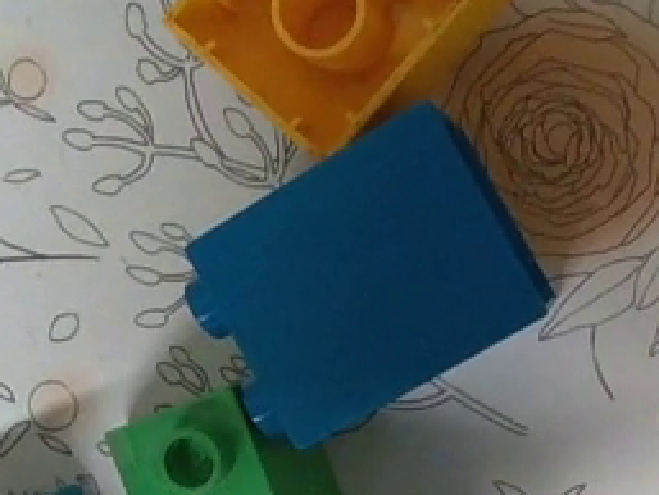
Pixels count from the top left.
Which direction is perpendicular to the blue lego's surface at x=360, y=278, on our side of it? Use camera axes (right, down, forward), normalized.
x=-0.26, y=0.02, z=-0.97
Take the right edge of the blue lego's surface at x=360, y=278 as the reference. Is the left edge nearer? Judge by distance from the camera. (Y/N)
N
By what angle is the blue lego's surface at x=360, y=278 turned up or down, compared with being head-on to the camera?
3 degrees down
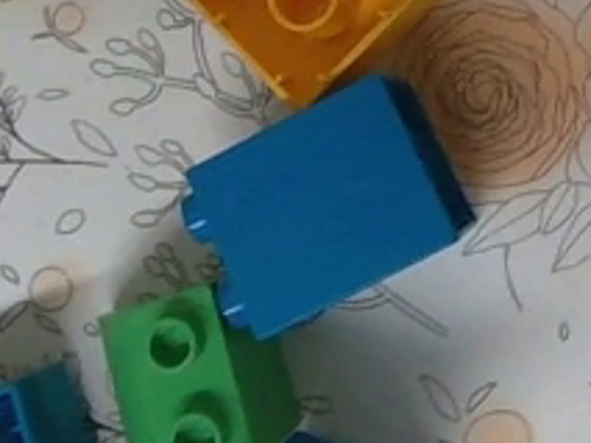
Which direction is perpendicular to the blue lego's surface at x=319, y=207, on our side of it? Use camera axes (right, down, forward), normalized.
x=-0.26, y=0.10, z=-0.96
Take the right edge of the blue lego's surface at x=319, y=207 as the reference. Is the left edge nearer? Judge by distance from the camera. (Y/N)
N
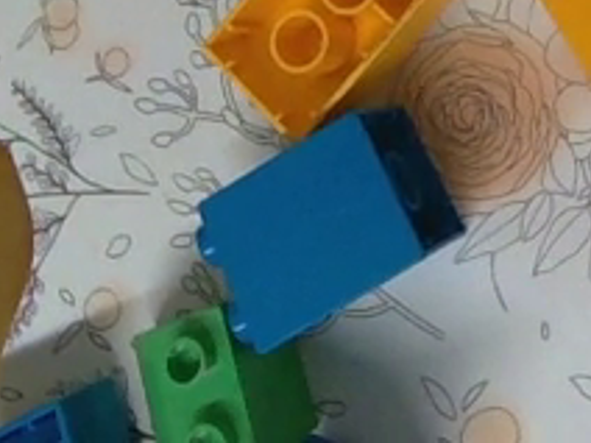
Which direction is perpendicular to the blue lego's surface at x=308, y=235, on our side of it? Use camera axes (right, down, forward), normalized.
x=-0.39, y=0.13, z=-0.91
